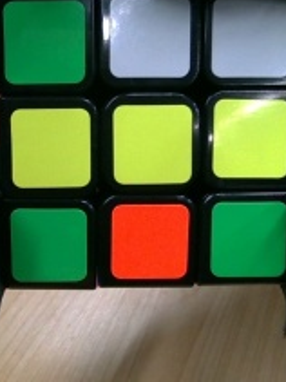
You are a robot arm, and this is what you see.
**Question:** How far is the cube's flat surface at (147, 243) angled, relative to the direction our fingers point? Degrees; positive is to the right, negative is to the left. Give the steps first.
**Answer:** Normal (right, down, forward): (0.09, 0.22, -0.97)
Fingers: (-0.12, -0.36, 0.92)
Result: -2

